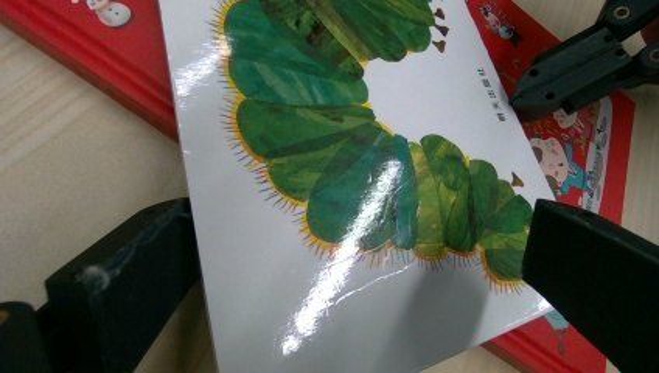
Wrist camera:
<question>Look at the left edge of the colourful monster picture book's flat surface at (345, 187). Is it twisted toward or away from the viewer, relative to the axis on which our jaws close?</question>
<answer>toward the viewer</answer>
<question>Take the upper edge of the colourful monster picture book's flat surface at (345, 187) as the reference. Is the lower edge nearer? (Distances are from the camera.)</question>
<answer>yes</answer>
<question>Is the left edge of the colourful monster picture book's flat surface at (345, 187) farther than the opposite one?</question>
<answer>no</answer>
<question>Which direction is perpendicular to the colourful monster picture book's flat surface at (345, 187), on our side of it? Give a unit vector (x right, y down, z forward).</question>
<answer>x=0.30, y=-0.27, z=-0.92</answer>
